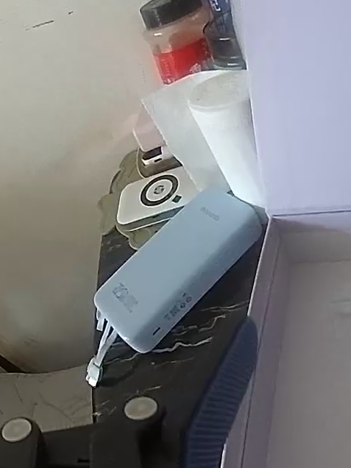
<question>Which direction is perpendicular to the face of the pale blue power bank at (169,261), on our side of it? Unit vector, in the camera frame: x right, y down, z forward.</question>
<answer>x=-0.40, y=-0.61, z=-0.68</answer>
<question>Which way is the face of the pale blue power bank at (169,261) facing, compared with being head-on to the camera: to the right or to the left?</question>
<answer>left</answer>
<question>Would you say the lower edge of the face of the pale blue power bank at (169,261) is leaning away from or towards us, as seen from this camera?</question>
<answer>towards</answer>
